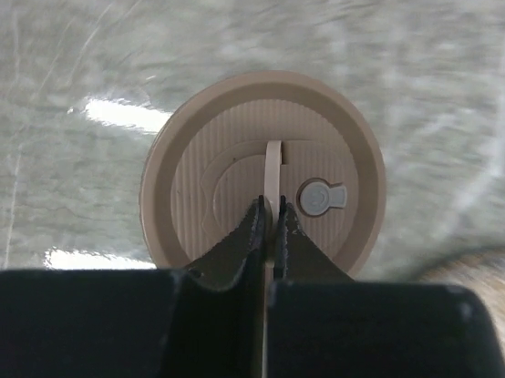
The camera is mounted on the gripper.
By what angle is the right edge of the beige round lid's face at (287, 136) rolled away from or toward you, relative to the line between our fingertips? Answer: away from me by 16°
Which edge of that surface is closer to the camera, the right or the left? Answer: the left edge
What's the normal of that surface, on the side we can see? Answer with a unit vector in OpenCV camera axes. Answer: [0.16, 0.05, -0.99]
